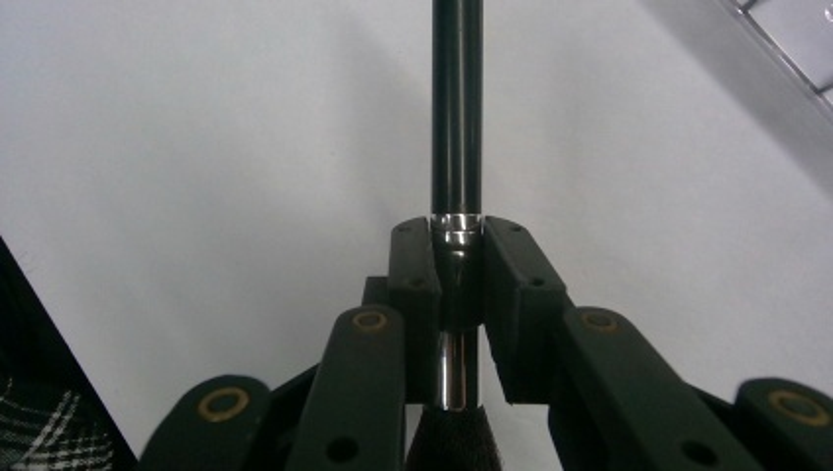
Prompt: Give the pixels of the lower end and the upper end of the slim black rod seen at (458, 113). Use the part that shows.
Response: (454, 213) and (463, 0)

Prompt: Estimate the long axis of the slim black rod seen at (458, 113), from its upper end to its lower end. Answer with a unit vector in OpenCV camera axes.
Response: x=-0.04, y=1.00, z=0.08

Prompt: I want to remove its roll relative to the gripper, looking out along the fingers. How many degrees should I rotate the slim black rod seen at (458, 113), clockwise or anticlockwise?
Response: turn it 2° anticlockwise

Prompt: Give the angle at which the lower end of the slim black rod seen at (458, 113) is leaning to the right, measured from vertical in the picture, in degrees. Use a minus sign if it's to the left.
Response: -3

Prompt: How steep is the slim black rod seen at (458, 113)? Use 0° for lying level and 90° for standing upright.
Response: 11°

